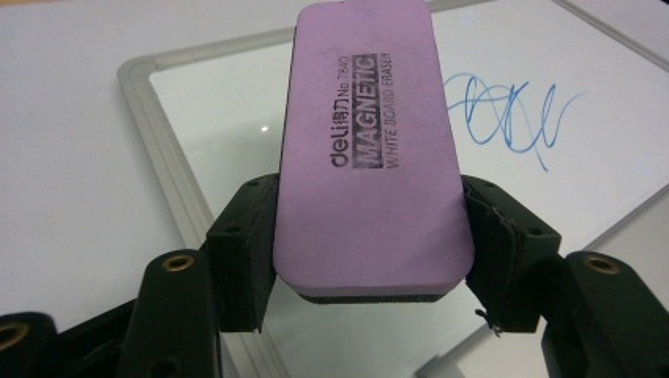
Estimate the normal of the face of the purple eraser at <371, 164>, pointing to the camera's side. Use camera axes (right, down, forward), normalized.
[-0.04, -0.41, -0.91]
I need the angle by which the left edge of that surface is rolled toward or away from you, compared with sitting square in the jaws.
2 deg away
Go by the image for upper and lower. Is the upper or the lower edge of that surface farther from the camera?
Upper
